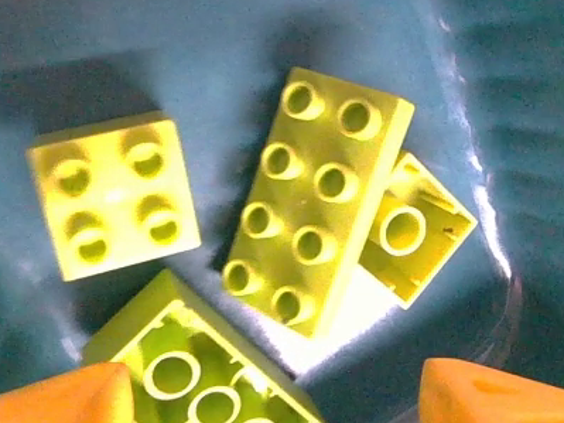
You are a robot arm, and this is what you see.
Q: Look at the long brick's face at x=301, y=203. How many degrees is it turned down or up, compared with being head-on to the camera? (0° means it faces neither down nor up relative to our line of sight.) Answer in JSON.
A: {"direction": "none", "degrees": 0}
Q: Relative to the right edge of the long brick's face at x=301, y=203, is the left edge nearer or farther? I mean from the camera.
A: farther
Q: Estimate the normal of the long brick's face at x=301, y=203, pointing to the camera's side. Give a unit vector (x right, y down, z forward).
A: [-0.50, 0.01, -0.87]
